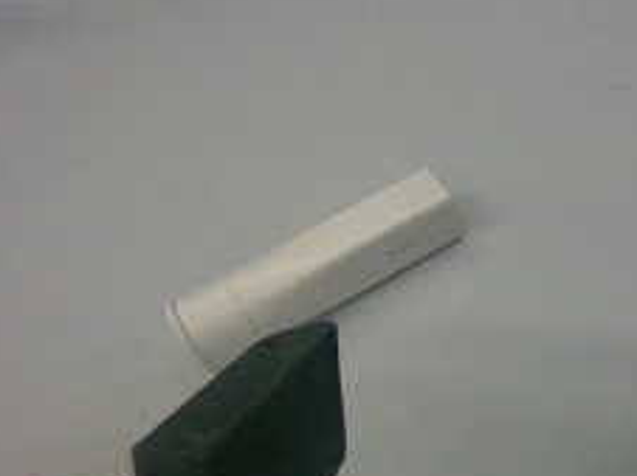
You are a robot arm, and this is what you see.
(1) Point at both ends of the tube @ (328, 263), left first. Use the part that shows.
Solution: (185, 340) and (457, 195)
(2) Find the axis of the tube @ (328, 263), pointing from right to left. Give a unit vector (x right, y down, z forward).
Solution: [-0.87, 0.49, -0.04]
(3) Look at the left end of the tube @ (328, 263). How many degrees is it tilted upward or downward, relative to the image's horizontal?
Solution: 28 deg downward.
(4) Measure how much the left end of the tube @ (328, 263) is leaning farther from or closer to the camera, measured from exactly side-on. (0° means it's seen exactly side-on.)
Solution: 2 deg closer to the camera.
